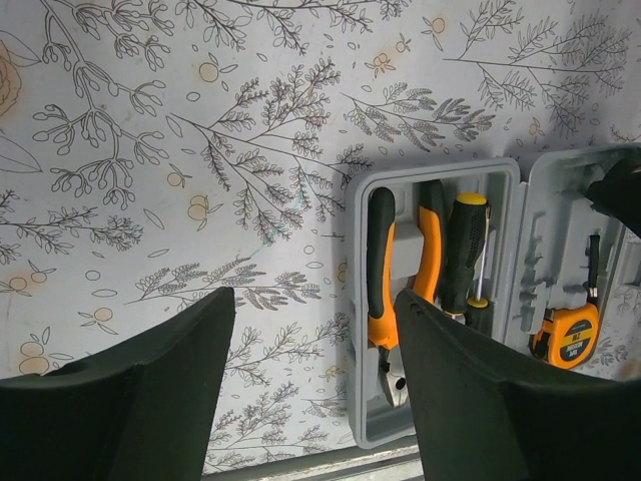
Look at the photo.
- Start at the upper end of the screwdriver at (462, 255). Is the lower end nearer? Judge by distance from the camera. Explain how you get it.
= Ends: lower (451, 316); upper (472, 192)
Axis, upper to lower (right, down, forward): [0.00, 0.91, 0.41]
Result: No
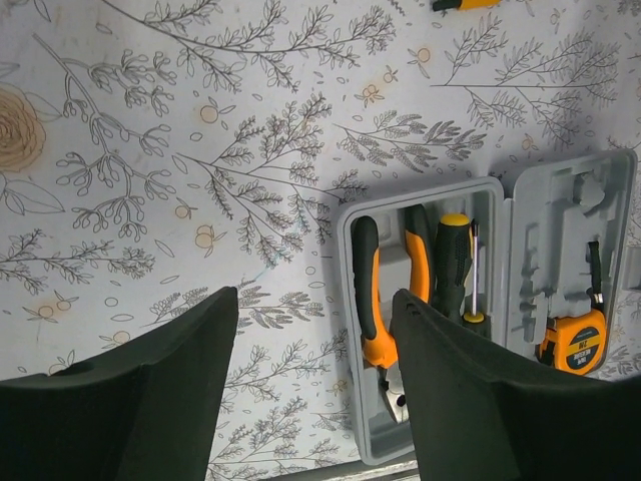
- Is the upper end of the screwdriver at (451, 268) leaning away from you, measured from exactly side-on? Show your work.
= Ends: upper (454, 213); lower (448, 322)
Axis, lower to upper (right, down, forward): [-0.10, -0.90, -0.42]
Result: No
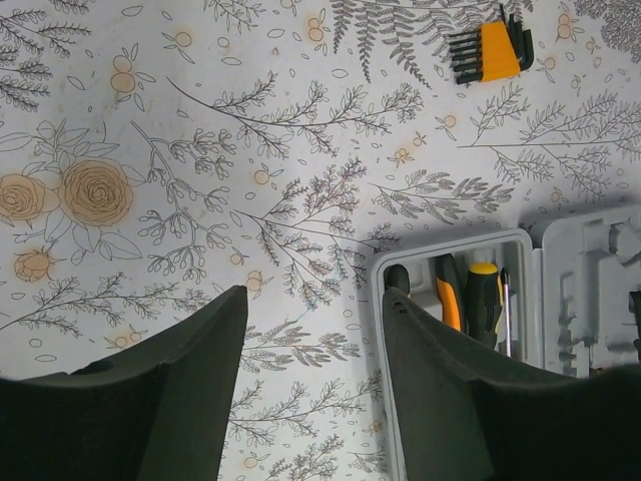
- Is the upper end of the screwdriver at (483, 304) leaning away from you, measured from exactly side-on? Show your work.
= Ends: upper (484, 263); lower (482, 347)
Axis, lower to upper (right, down, forward): [-0.10, -0.96, -0.27]
Result: No
